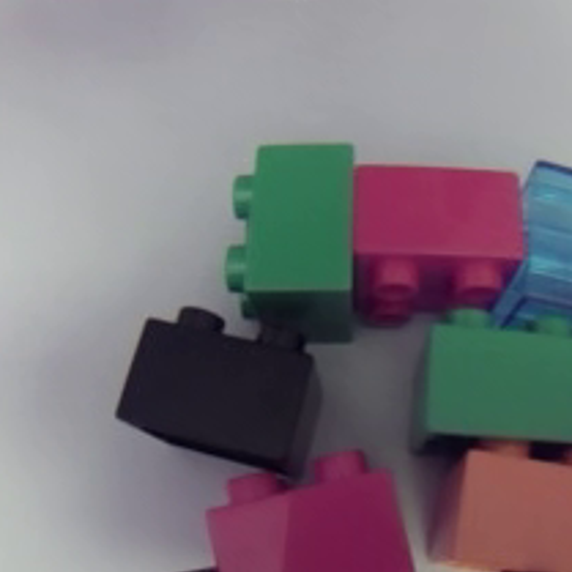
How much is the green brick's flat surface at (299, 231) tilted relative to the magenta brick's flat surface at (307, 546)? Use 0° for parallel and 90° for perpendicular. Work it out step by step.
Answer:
Normal (right, down, forward): [-0.13, -0.37, -0.92]
Other normal: [-0.13, -0.35, -0.93]
Result: 1°
